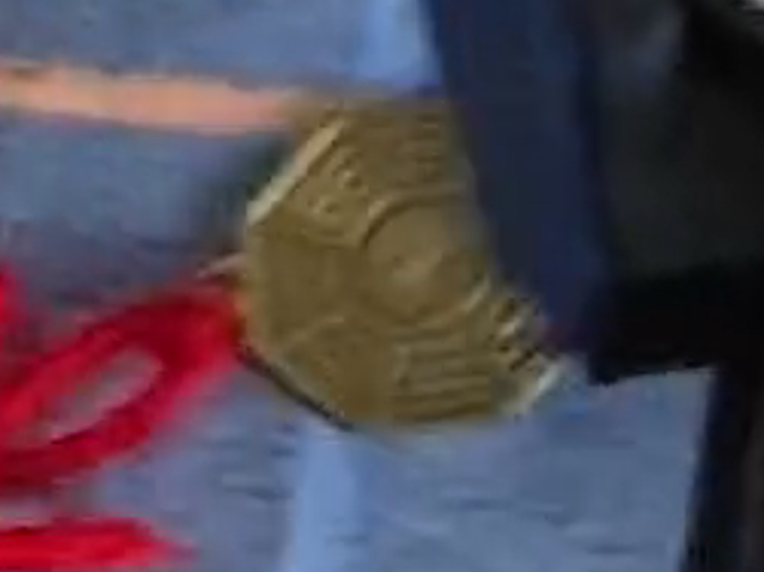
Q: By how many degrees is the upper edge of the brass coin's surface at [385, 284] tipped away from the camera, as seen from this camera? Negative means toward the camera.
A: 2
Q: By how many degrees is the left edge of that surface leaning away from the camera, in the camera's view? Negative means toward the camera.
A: -7
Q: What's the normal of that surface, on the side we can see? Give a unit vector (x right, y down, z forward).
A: [0.13, -0.04, -0.99]
